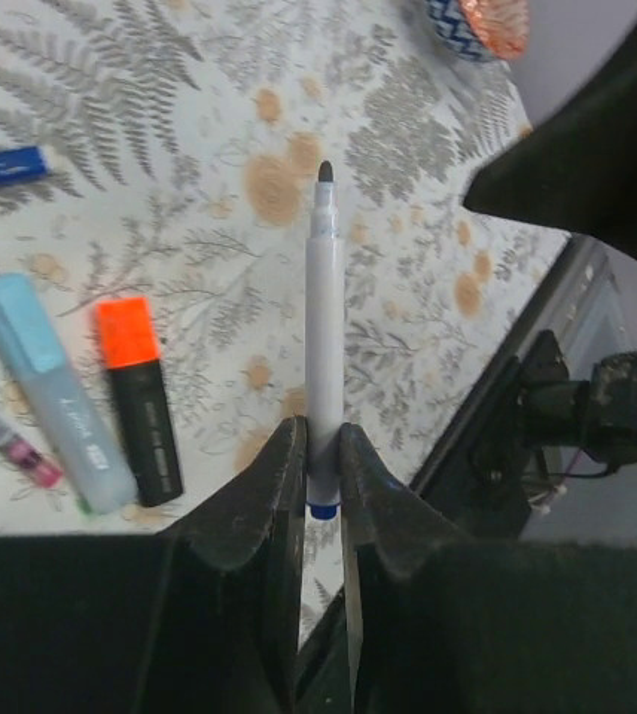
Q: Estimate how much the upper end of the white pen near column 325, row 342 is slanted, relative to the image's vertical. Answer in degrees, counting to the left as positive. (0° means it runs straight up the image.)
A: 0
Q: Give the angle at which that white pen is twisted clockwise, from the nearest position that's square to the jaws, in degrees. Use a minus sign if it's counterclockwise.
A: 0
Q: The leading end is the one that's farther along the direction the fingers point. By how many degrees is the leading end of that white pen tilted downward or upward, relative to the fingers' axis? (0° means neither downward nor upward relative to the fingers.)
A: 53 degrees up
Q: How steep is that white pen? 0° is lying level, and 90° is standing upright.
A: 13 degrees
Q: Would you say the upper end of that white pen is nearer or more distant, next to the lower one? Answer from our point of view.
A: Nearer
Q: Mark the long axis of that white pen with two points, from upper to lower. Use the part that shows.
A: column 326, row 162 and column 324, row 519
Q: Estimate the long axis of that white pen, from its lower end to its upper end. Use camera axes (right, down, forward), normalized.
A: [0.00, -0.98, -0.22]
